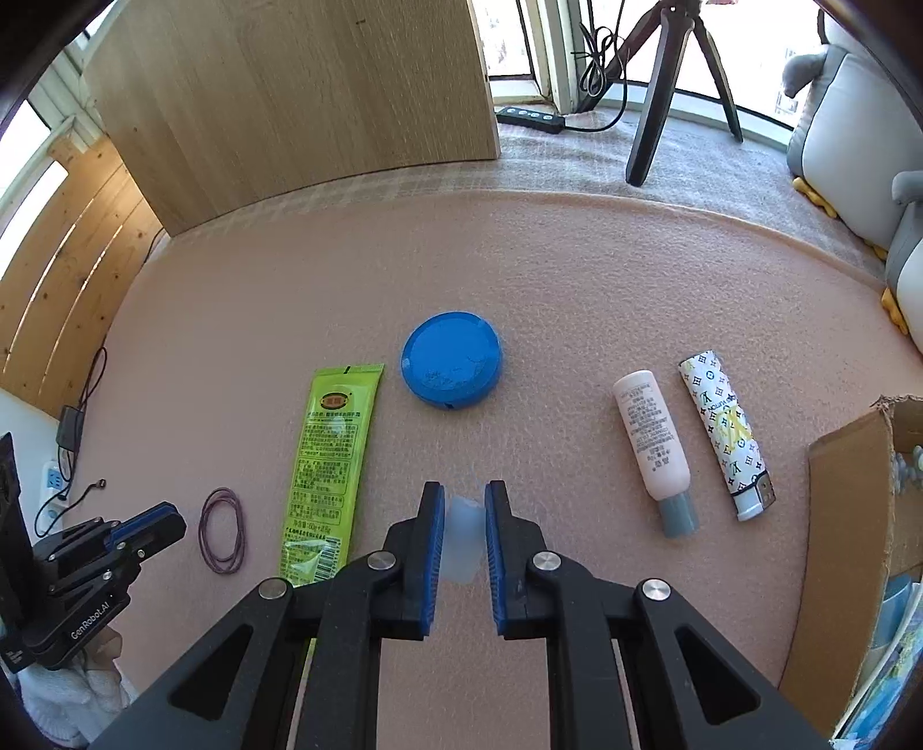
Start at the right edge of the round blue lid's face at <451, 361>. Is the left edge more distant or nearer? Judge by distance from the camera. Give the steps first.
Normal (right, down, forward): x=-0.23, y=-0.40, z=-0.89
Result: more distant
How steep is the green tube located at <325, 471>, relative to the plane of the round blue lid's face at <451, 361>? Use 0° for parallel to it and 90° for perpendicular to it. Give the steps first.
Ends: lower <311, 588>; upper <349, 355>
Axis, upper to lower (right, down, forward): x=-0.05, y=0.87, z=-0.49
Other normal: x=-0.23, y=-0.40, z=-0.89
Result: 6°
